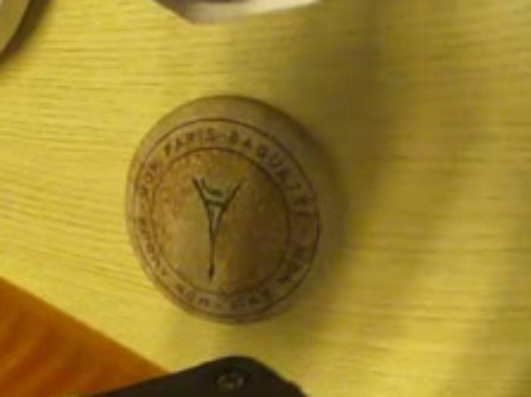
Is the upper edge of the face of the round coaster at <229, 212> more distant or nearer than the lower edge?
Nearer
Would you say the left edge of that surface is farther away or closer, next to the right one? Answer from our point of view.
Farther away
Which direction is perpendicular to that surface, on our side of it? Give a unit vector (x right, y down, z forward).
[-0.52, 0.35, -0.78]
